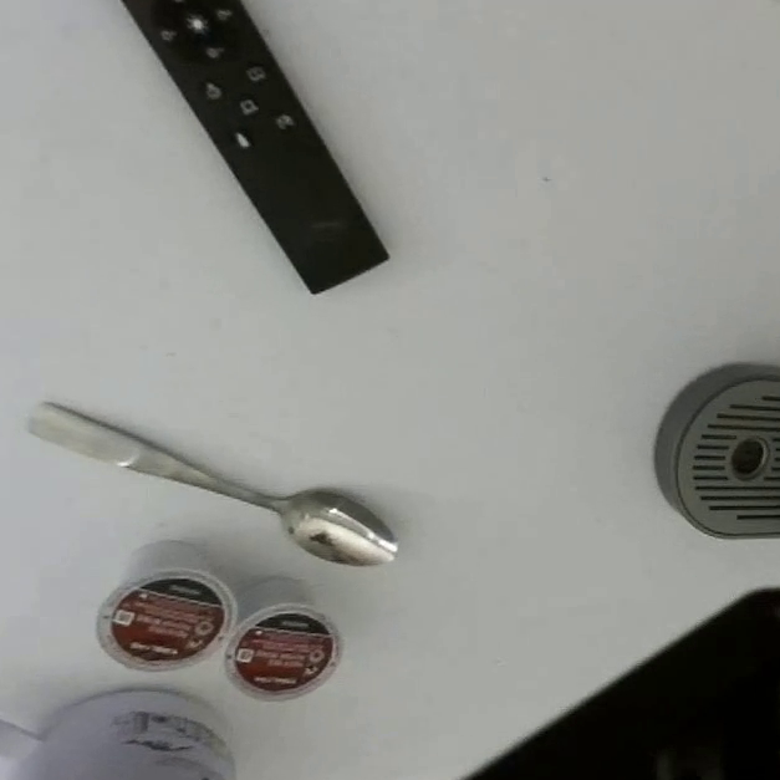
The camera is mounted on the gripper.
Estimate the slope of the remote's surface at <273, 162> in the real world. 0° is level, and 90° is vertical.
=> 2 deg
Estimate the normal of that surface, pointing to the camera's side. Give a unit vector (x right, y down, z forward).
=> x=0.18, y=0.25, z=-0.95
